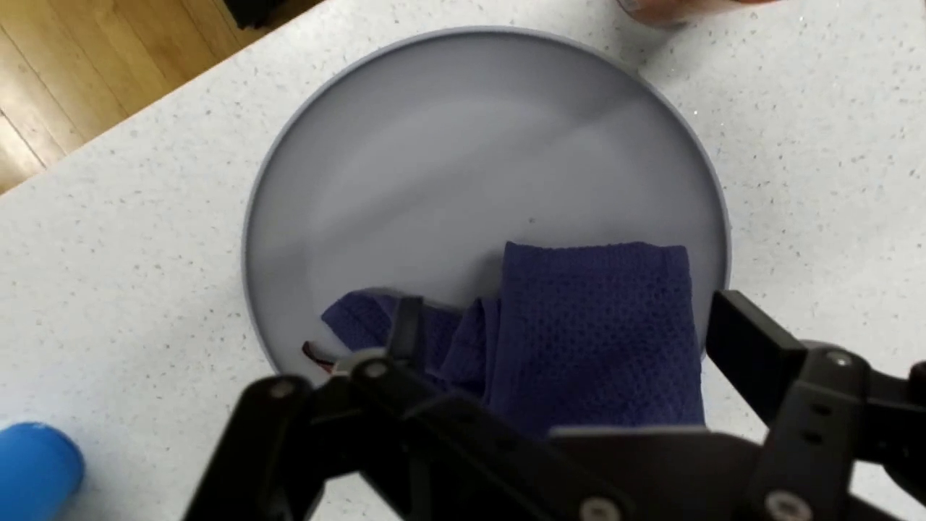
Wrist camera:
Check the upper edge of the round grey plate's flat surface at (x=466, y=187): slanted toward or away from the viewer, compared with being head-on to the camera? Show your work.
Normal (right, down, forward): (-0.02, 0.36, -0.93)
Result: Toward the viewer
